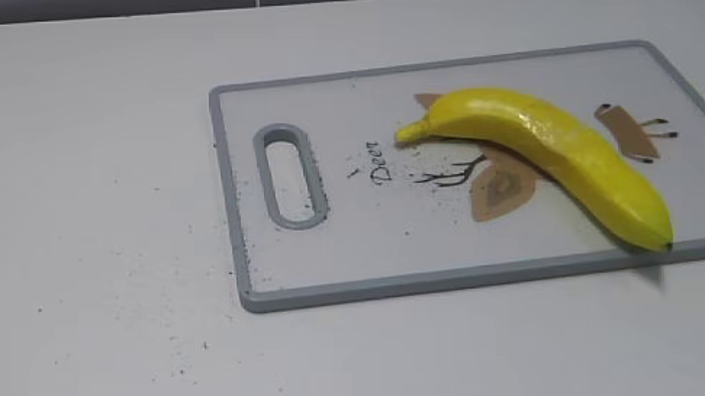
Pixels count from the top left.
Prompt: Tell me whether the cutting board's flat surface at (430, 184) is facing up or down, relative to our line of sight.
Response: Up

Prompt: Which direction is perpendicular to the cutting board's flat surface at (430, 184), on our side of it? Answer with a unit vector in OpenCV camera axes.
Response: x=0.07, y=-0.73, z=-0.68

